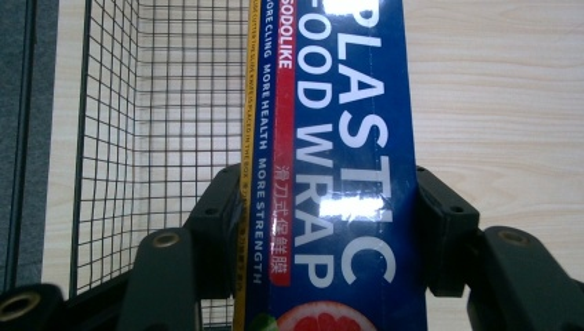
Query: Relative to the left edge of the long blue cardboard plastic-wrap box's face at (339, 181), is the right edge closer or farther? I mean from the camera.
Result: farther
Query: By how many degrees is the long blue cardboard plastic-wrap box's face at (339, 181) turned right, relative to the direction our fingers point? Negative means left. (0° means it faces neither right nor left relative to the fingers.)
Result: 9
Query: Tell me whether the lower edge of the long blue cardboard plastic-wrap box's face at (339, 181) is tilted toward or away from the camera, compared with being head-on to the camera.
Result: toward
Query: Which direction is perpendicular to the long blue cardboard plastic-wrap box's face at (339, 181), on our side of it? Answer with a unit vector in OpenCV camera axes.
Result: (0.13, -0.22, -0.97)
